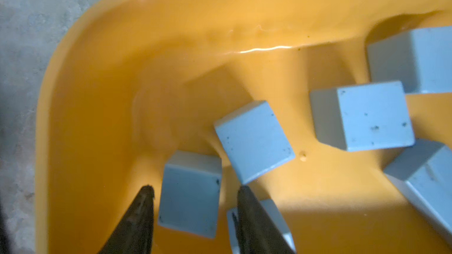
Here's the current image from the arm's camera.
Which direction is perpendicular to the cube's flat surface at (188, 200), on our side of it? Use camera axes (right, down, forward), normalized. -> (0.03, 0.13, -0.99)
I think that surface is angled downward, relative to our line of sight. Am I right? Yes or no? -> yes
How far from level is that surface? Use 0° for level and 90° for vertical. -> 2°
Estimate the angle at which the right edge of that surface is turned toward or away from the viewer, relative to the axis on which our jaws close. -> toward by 7°
